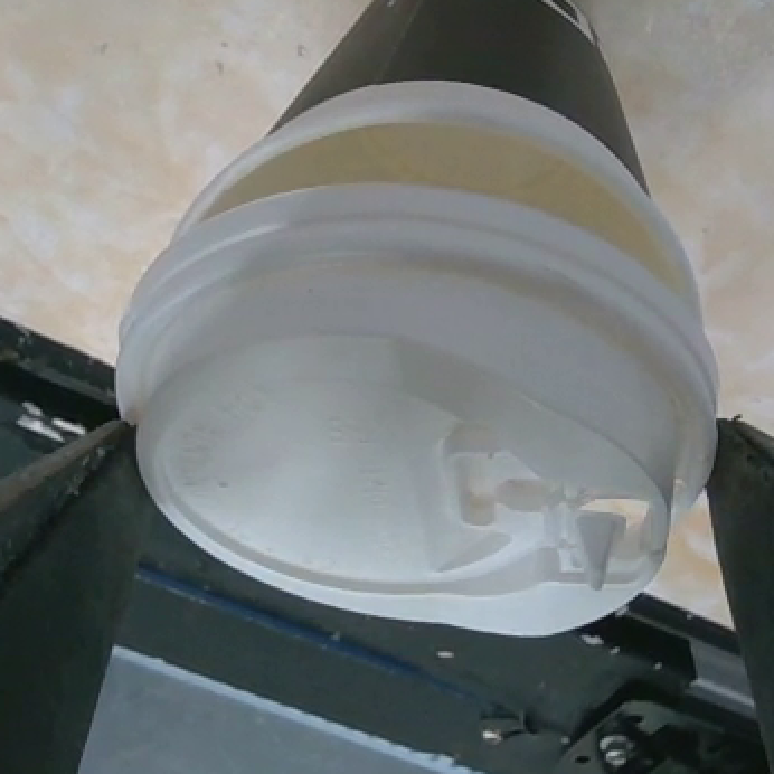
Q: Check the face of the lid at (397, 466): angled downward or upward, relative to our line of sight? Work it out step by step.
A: Normal (right, down, forward): [-0.20, 0.68, -0.70]
Result: downward
